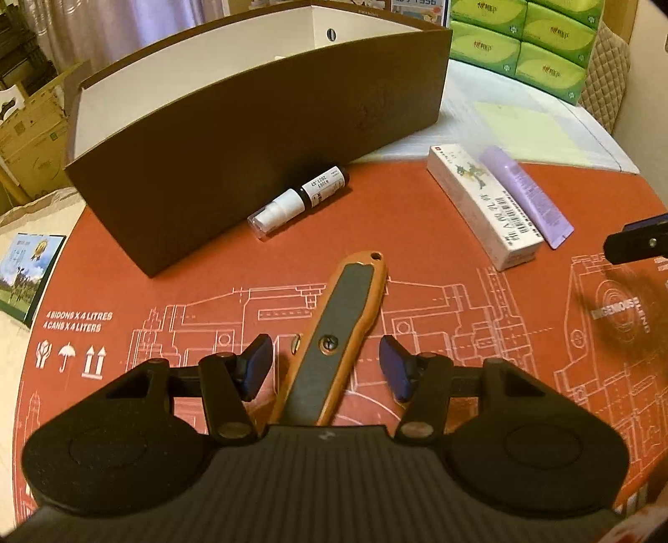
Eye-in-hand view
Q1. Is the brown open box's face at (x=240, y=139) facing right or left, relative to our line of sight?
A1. Right

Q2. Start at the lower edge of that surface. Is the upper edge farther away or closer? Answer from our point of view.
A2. Closer

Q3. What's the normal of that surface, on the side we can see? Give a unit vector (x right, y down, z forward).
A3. (0.61, 0.67, -0.42)

